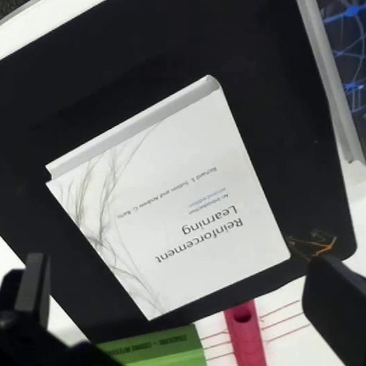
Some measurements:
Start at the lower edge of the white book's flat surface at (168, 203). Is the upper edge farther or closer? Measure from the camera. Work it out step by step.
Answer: Normal (right, down, forward): (0.25, 0.53, -0.81)
Result: closer
